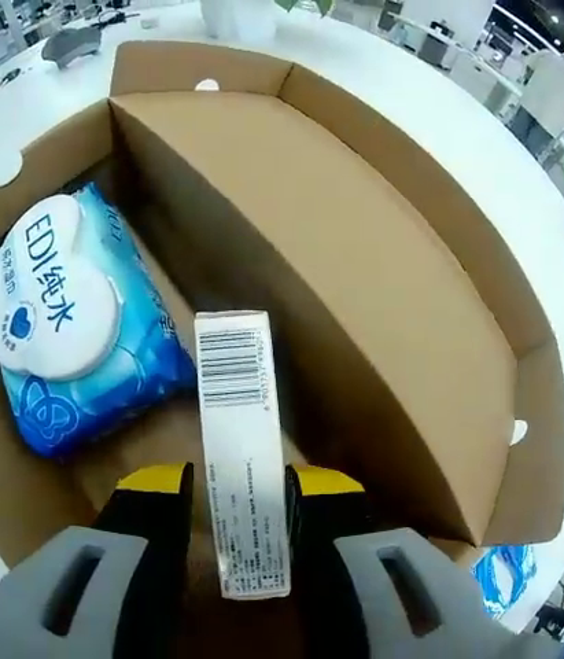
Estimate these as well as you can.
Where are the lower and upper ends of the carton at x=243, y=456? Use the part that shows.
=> x=255, y=599 and x=230, y=309
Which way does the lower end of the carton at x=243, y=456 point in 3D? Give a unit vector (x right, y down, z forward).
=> [0.13, 0.95, -0.29]
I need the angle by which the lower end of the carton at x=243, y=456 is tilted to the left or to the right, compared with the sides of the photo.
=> to the right by 5°
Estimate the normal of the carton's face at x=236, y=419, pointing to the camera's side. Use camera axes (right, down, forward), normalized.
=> [0.23, -0.29, -0.93]
